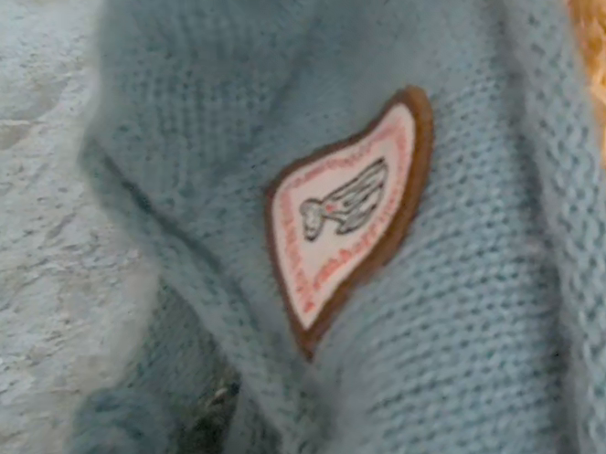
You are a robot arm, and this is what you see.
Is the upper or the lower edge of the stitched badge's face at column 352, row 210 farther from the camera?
upper
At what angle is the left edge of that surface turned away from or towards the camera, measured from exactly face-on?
55 deg away
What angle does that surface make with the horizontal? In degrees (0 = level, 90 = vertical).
47 deg
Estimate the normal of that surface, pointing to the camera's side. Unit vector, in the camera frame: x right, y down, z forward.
[-0.81, -0.30, -0.50]
